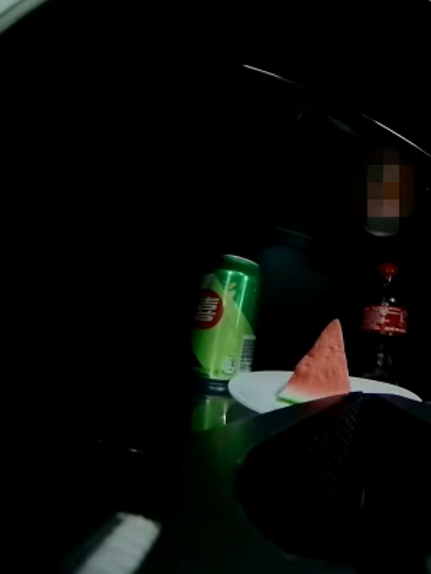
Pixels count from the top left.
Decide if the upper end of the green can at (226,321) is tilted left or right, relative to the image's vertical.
right

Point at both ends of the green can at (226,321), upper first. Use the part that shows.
(238,257) and (219,388)

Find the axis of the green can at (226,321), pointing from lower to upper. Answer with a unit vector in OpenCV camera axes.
[0.20, -0.95, 0.22]

